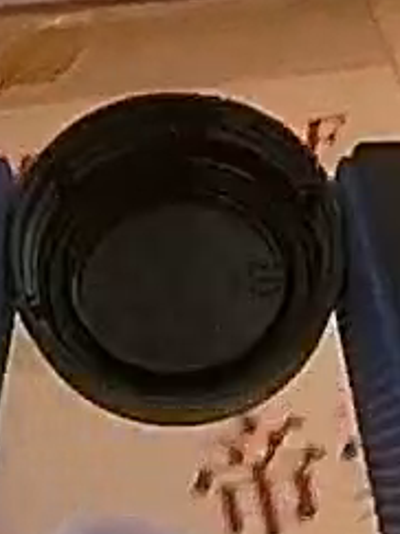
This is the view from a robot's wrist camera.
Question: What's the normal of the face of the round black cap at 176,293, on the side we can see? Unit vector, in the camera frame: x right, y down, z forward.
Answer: [0.02, -0.03, -1.00]

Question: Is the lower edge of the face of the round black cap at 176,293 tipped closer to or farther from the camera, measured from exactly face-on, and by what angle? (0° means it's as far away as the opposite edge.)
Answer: closer by 1 degree

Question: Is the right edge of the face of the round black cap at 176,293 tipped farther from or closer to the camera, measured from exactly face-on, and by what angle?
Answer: 0 degrees

